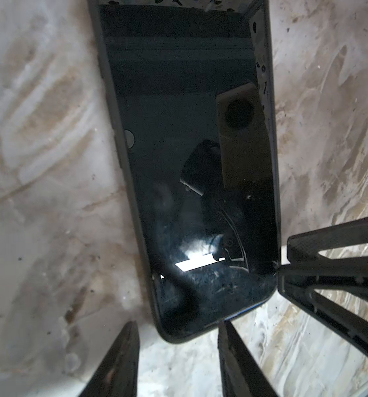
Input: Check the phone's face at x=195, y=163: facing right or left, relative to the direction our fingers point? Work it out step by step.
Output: Normal (right, down, forward): x=0.39, y=0.09, z=-0.92
Fingers: x=-0.03, y=-0.41, z=0.91
Result: Right
